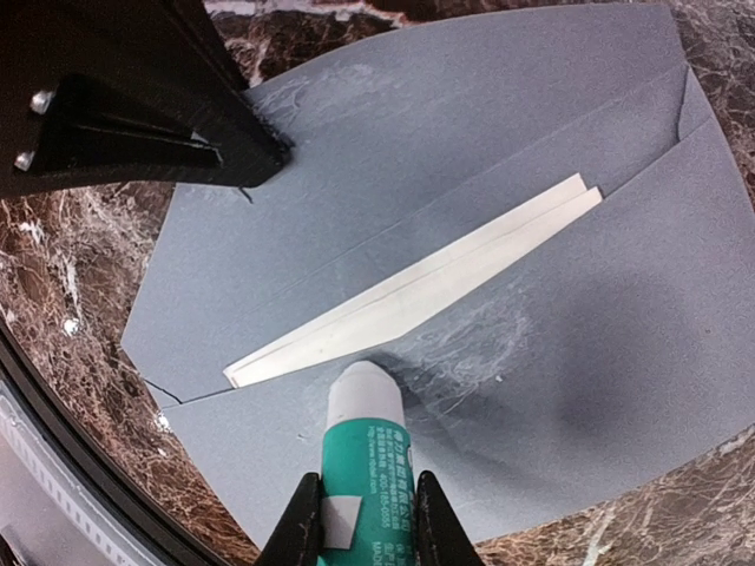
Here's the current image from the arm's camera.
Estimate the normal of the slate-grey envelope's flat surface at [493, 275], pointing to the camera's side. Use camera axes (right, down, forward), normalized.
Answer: [-0.25, 0.22, -0.94]
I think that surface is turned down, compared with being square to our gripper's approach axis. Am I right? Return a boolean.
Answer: false
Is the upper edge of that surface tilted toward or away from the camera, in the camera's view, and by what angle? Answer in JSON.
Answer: {"direction": "toward", "degrees": 11}
